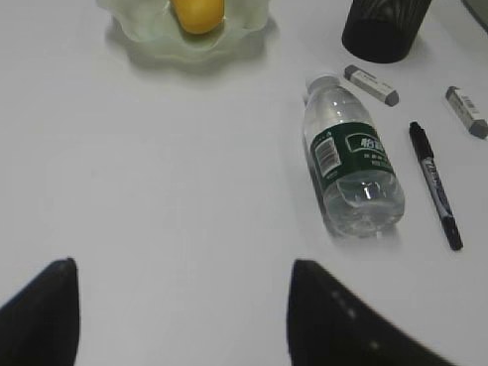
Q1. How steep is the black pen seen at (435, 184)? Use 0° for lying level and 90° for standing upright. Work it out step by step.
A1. Ends: lower (457, 250); upper (413, 122)
Axis, upper to lower (right, down, forward): x=0.03, y=0.80, z=-0.61
Up: x=0.12, y=-0.63, z=-0.77
Result: 2°

